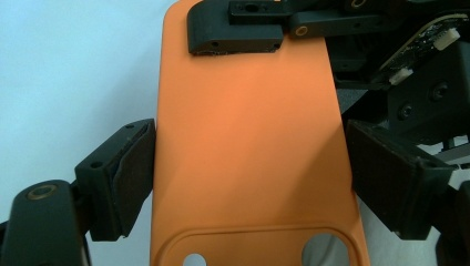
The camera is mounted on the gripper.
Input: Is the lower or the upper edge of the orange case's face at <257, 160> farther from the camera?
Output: the upper edge
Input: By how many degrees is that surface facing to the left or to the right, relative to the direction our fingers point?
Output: 0°
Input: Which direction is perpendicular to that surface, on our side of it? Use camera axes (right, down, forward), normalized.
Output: [0.00, -0.27, -0.96]
